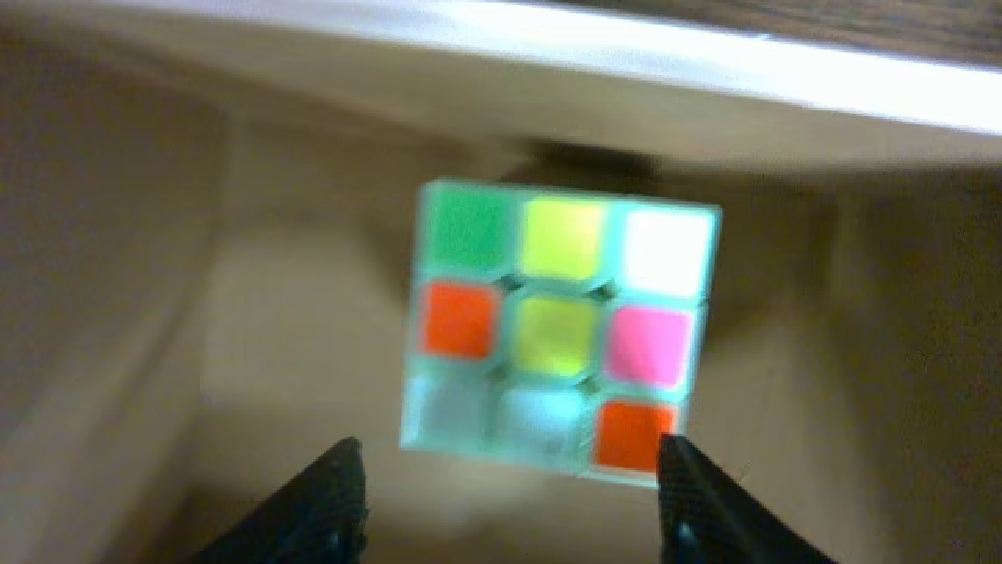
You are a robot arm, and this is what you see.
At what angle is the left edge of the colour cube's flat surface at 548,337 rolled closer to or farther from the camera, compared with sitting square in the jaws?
7 degrees farther from the camera
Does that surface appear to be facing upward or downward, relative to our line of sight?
downward
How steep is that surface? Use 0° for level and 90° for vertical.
1 degree
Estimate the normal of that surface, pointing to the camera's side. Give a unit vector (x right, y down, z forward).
x=-0.12, y=0.11, z=-0.99
